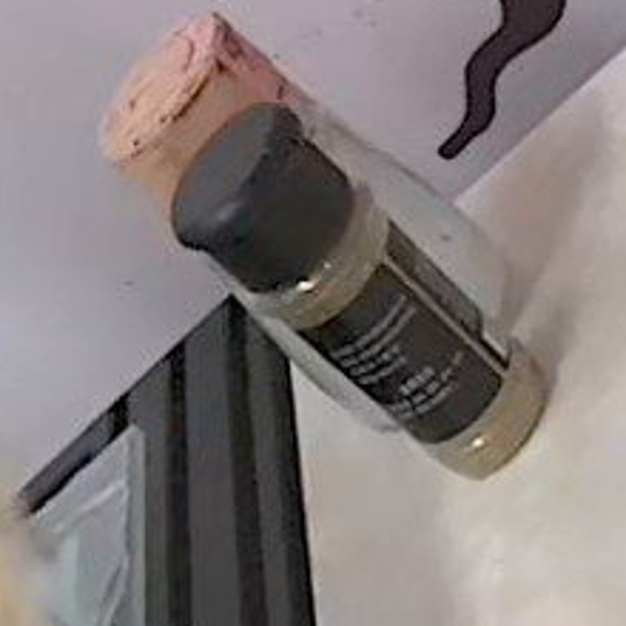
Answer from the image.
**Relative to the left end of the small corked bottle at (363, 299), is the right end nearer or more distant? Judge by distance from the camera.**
More distant.

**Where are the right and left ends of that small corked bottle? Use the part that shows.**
(520, 450) and (201, 144)

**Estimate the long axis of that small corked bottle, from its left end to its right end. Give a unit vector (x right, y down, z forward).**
[0.68, 0.60, 0.43]

